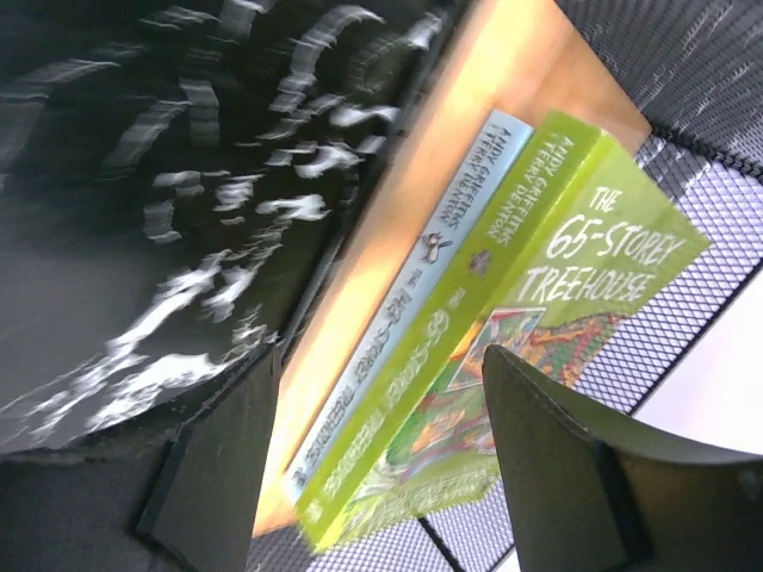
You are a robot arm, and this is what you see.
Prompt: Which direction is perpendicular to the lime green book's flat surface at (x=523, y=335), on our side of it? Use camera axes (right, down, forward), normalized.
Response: x=0.50, y=0.56, z=-0.66

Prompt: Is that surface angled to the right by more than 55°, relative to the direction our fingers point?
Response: no

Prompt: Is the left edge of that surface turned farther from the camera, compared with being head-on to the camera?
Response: no

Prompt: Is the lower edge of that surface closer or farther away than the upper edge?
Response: farther away

